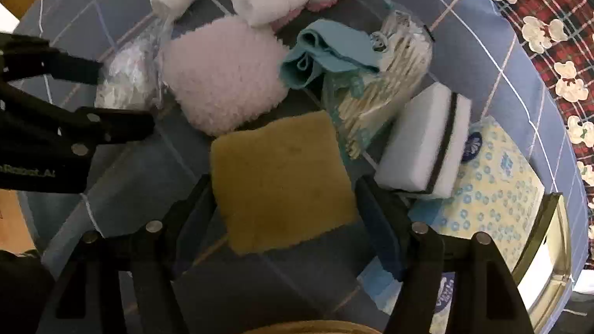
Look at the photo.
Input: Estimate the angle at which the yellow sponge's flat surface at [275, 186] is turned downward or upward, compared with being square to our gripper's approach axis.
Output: 31 deg upward
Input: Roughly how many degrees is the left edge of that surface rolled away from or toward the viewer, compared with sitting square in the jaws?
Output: 3 deg toward the viewer
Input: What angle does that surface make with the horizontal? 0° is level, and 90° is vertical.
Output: 2 deg
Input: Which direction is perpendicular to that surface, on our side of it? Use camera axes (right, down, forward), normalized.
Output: (0.10, -0.07, -0.99)
